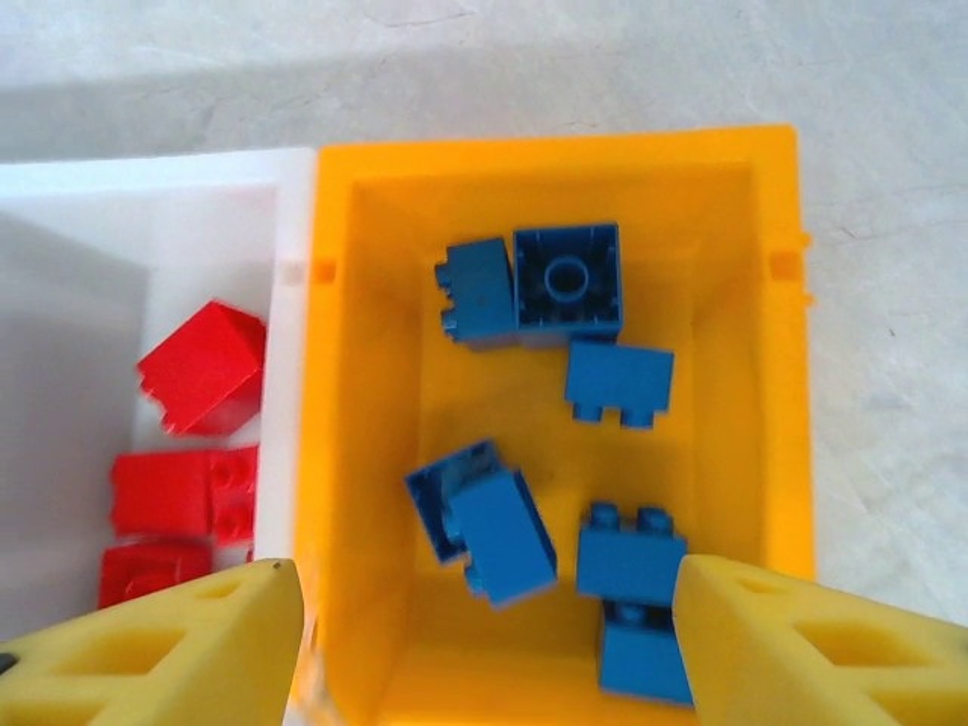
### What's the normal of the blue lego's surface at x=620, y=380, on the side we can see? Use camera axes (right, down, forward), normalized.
[-0.14, -0.10, -0.99]

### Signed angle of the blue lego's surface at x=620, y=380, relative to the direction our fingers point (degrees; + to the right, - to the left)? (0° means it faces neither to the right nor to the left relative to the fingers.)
-9

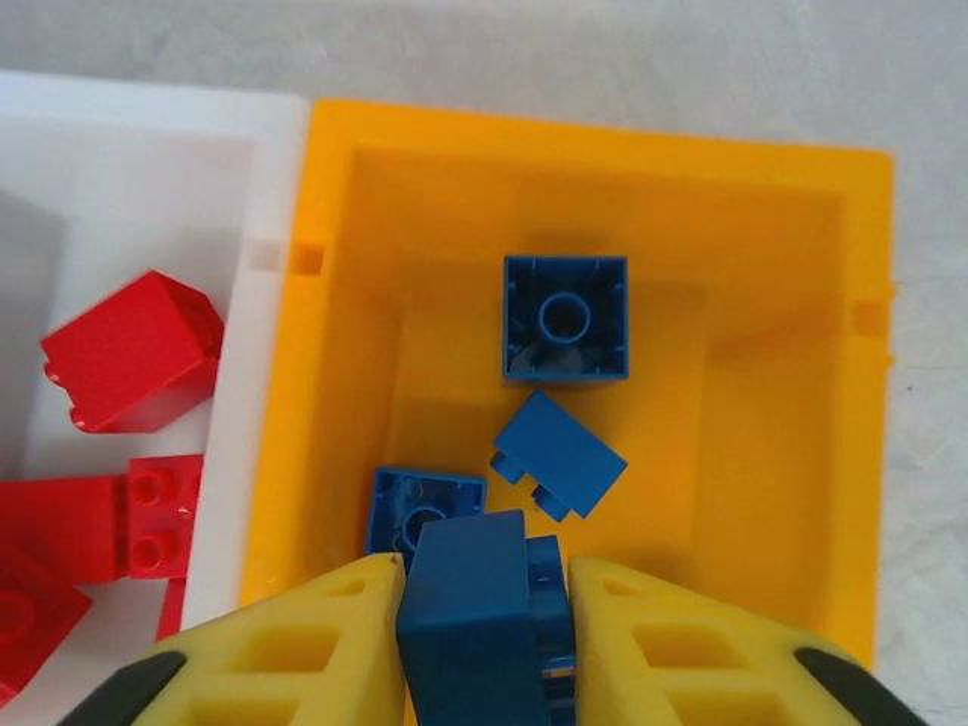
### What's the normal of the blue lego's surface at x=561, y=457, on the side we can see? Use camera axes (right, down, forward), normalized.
[-0.04, -0.07, -1.00]

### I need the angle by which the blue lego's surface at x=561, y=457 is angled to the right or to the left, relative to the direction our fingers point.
Left by 2°

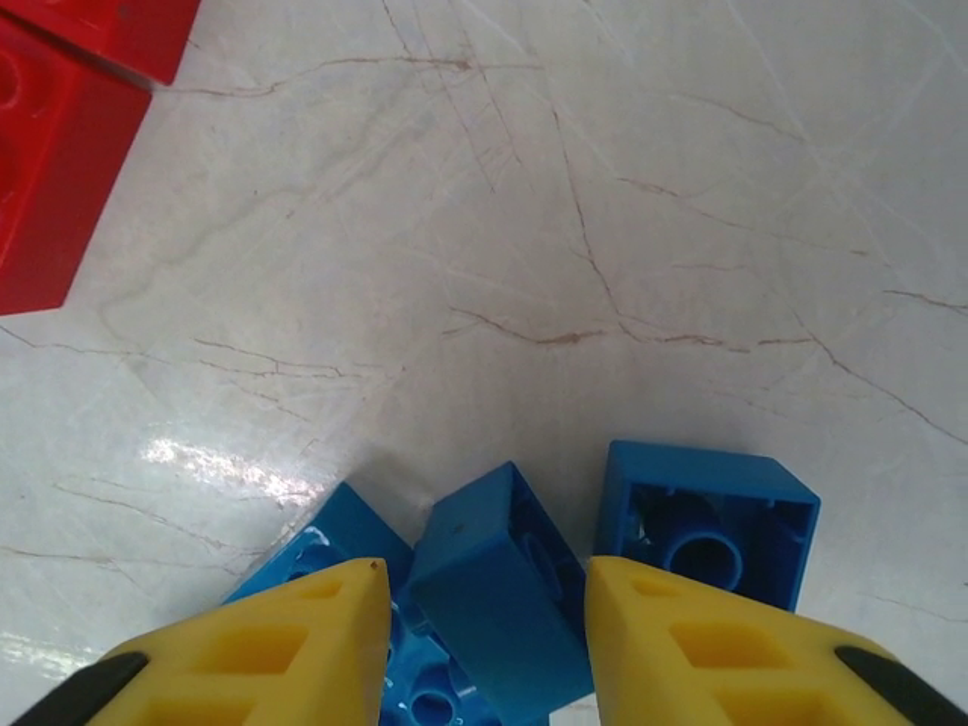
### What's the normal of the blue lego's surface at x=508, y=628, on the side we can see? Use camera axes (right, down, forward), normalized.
[-0.06, 0.20, -0.98]

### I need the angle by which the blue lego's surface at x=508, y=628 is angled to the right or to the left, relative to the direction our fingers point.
Left by 4°

